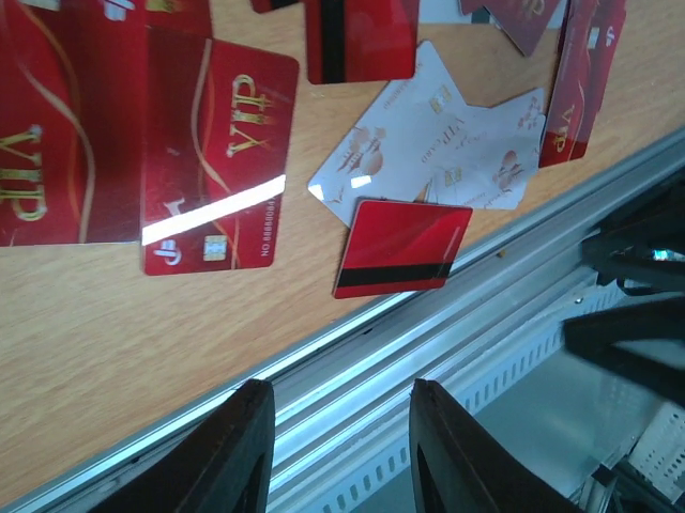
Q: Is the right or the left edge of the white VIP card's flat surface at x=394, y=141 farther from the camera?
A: Right
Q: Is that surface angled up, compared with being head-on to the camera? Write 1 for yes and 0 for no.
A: 0
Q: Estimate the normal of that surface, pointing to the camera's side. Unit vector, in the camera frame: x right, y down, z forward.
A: (0.53, 0.39, -0.75)
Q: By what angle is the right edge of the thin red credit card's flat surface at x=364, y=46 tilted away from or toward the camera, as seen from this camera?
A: Away by 35°
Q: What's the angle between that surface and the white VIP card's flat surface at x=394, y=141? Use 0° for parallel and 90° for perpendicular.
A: 1°
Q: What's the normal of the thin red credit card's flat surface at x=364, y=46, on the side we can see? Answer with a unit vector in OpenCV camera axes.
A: (0.53, 0.40, -0.75)
